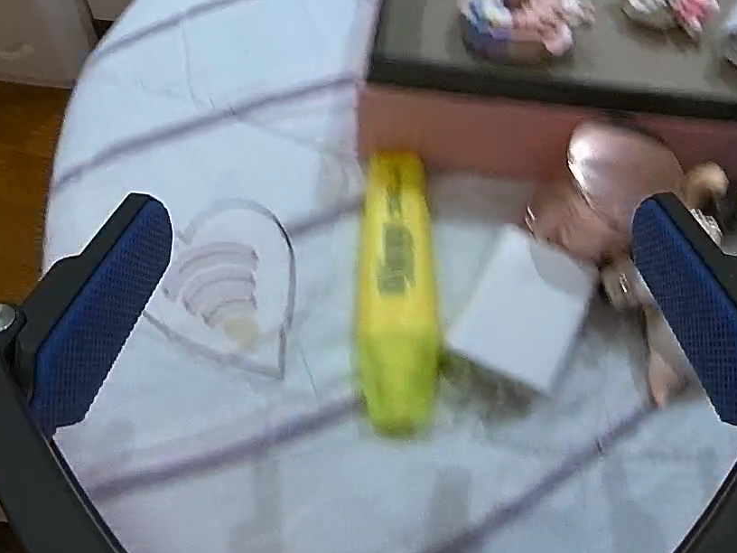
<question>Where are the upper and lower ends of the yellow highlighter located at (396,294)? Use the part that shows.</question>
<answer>(398,153) and (394,434)</answer>
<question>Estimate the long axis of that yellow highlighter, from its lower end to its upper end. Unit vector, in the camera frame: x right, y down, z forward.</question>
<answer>(0.04, -0.91, 0.40)</answer>
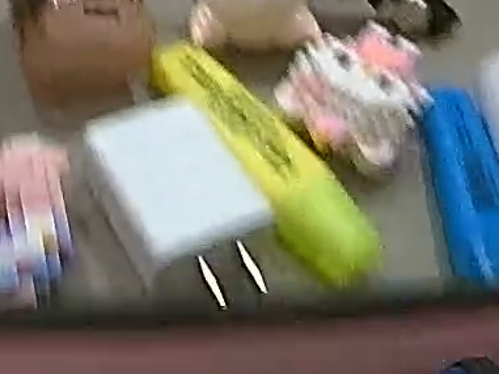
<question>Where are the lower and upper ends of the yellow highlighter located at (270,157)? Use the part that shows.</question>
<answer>(369,279) and (168,36)</answer>
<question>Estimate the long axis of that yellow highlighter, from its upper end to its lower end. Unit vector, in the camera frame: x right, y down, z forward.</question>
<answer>(0.55, 0.70, -0.47)</answer>
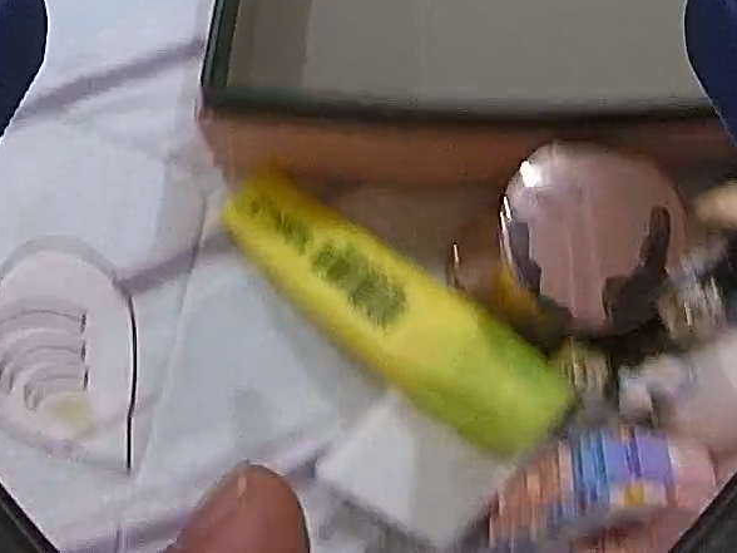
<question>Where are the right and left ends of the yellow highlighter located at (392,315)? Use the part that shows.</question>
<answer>(557,424) and (238,189)</answer>
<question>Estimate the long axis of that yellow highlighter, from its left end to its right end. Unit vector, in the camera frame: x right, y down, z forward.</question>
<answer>(0.70, 0.59, -0.40)</answer>
